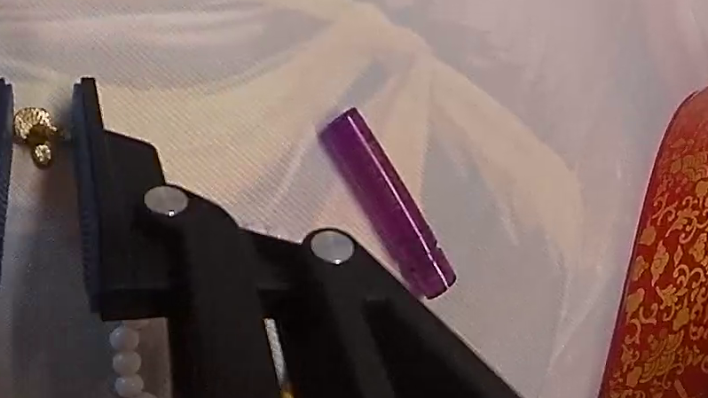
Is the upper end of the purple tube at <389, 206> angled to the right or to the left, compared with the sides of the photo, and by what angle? 31° left
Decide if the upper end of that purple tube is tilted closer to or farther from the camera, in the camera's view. closer
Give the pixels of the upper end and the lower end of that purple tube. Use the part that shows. <334, 119> and <440, 294>
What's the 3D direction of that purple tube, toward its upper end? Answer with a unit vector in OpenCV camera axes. (-0.55, -0.82, -0.16)
